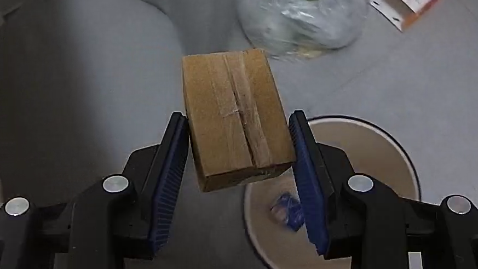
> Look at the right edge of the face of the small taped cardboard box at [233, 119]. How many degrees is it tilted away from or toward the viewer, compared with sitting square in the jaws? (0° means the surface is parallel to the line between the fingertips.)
away from the viewer by 4°
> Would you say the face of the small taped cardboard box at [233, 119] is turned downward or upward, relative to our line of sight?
upward
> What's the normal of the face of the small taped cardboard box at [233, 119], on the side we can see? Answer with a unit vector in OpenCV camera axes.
[0.10, -0.35, -0.93]
